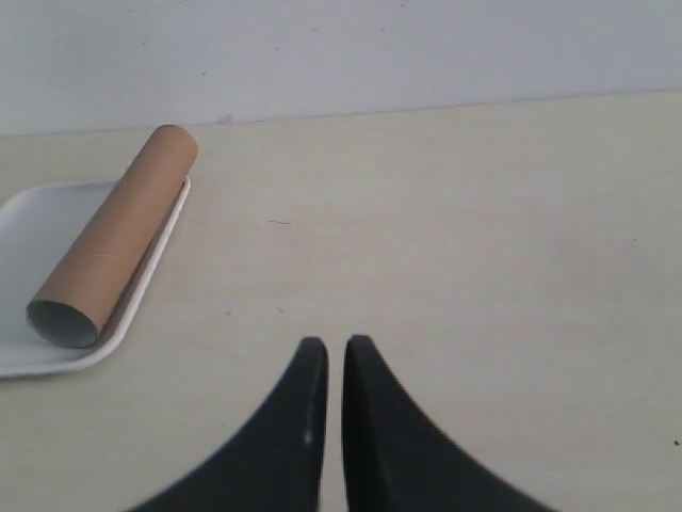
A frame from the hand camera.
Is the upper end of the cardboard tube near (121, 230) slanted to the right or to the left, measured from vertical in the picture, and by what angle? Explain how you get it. Ends: upper (185, 130); lower (50, 340)
Result: 33 degrees right
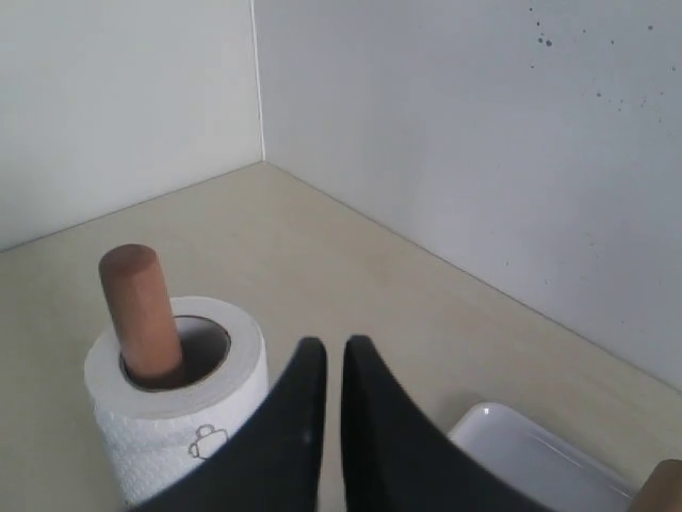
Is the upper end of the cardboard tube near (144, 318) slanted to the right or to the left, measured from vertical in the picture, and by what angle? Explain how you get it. Ends: upper (122, 246); lower (166, 392)
Result: 17 degrees left
